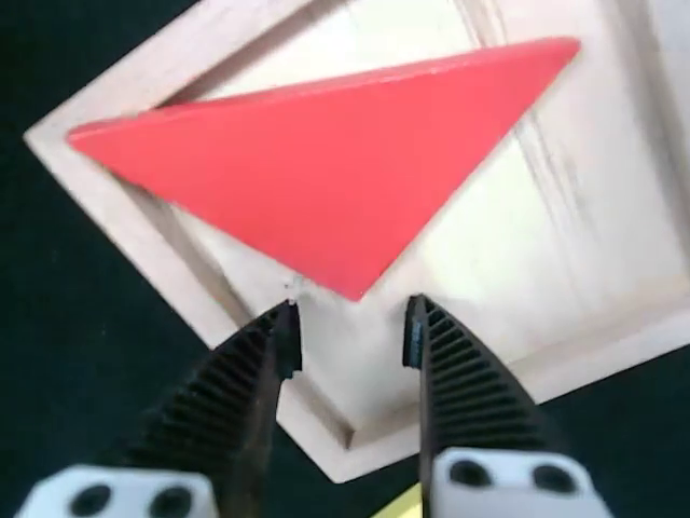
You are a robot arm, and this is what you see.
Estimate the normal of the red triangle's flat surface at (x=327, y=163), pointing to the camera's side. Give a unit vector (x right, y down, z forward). x=0.02, y=0.50, z=-0.87
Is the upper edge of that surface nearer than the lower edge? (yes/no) Yes
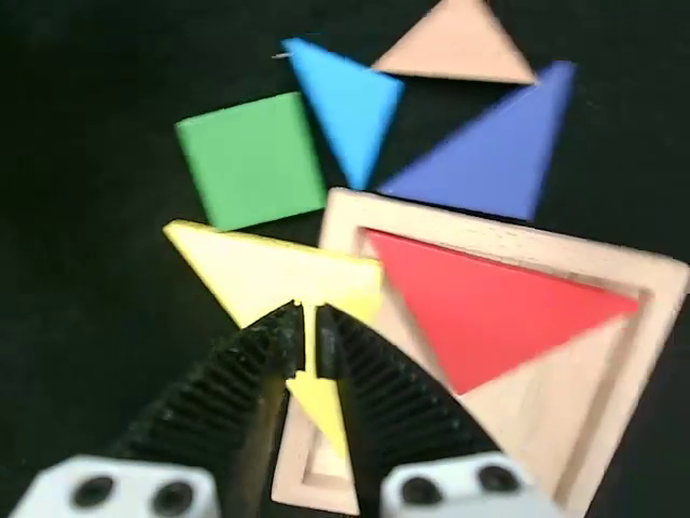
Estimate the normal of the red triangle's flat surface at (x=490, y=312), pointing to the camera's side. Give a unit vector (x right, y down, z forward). x=0.01, y=0.34, z=-0.94
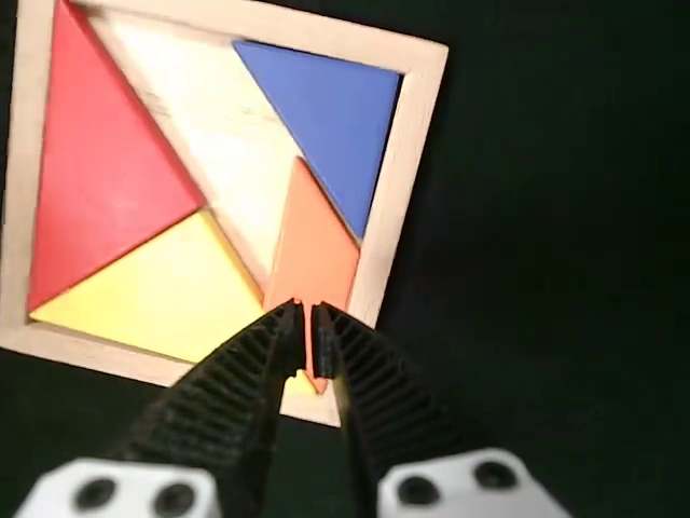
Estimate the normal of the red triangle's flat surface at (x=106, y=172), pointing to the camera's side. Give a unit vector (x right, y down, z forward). x=-0.04, y=0.23, z=-0.97
